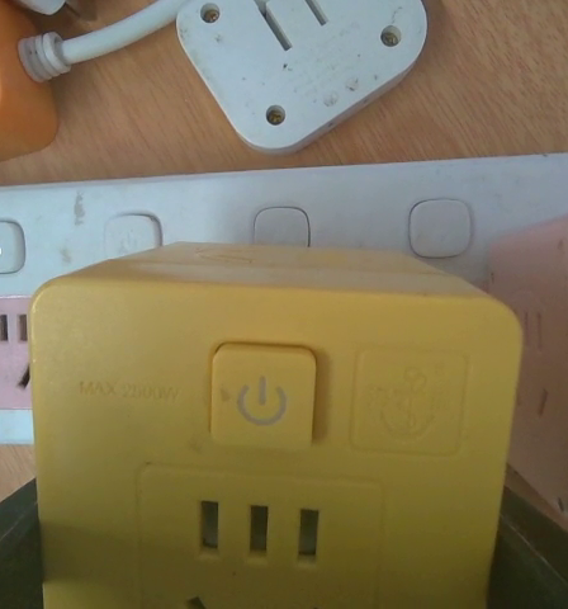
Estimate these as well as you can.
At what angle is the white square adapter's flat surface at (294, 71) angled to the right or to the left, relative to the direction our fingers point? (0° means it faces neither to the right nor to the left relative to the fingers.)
6 deg left
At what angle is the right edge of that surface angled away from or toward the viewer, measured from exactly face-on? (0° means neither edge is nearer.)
3 deg toward
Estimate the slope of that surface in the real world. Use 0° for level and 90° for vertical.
2 deg
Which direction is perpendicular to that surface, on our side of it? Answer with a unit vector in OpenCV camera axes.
x=-0.07, y=0.08, z=-0.99
